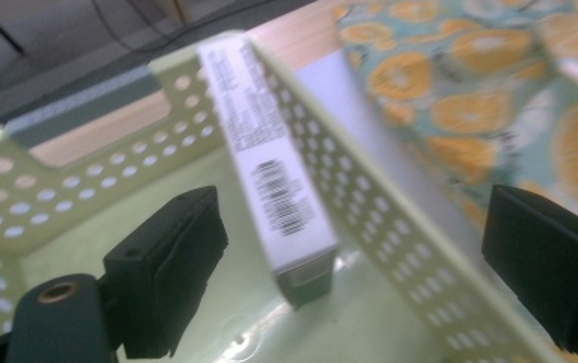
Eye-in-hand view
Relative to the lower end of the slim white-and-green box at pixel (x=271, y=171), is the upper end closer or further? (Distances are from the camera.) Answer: Further
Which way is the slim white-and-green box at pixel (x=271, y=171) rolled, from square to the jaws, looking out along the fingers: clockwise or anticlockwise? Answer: Anticlockwise
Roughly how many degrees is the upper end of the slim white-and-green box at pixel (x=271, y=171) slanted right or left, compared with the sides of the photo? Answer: 21° left
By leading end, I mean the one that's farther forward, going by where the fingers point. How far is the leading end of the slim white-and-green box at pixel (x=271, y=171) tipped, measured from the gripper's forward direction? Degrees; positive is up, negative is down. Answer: 44
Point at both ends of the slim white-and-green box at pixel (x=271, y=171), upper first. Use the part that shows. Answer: (x=222, y=38) and (x=319, y=297)
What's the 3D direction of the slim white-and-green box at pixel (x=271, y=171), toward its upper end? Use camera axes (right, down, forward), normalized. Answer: x=-0.32, y=-0.82, z=0.48
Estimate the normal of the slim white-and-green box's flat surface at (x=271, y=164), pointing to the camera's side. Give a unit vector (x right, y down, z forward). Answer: x=-0.10, y=-0.48, z=-0.87
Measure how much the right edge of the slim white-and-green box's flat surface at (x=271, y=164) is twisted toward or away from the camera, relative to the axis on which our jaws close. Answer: 1° toward
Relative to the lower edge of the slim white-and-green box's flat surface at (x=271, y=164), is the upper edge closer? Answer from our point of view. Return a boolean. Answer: False
